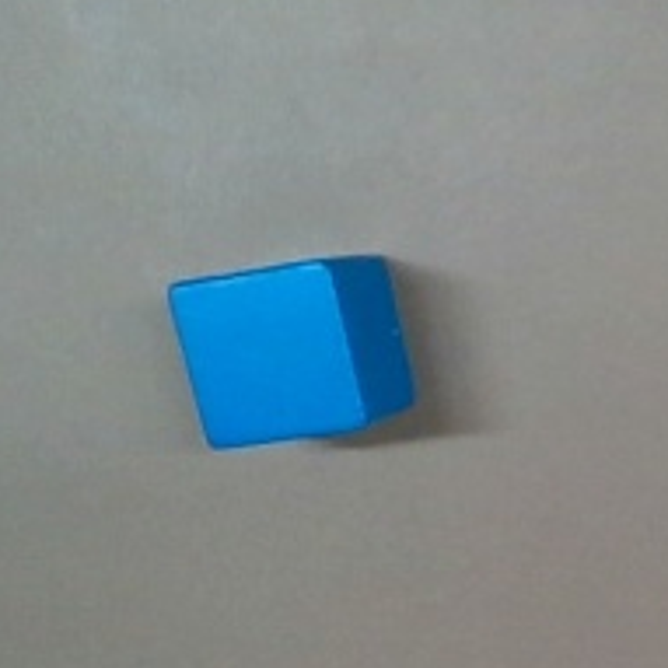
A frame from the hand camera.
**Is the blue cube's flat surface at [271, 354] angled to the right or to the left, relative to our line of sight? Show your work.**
Normal (right, down, forward): (-0.32, 0.09, -0.94)
Result: To the left.

